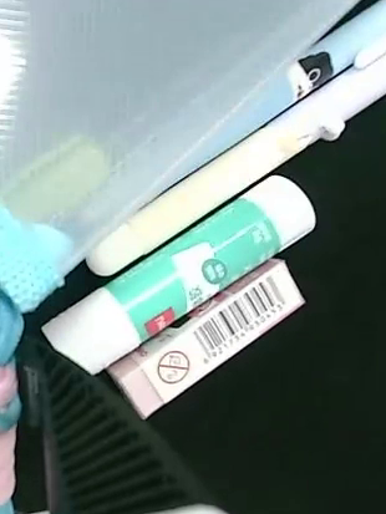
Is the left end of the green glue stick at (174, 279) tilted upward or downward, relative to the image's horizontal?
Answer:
Downward.
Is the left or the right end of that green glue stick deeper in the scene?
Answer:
The right end.
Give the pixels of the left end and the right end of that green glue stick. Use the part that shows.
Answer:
(59, 355) and (304, 194)
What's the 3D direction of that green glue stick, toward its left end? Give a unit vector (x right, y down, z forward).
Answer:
(-0.78, 0.53, -0.33)
